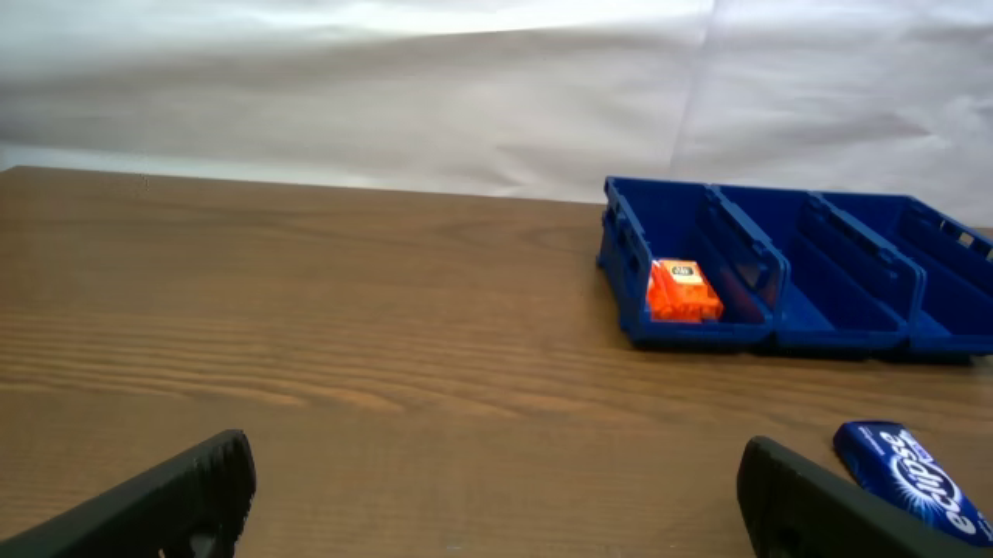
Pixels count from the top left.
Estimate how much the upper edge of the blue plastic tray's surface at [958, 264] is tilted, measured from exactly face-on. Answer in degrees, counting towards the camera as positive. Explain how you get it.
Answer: Normal (right, down, forward): [-0.99, -0.08, -0.11]
Result: -7
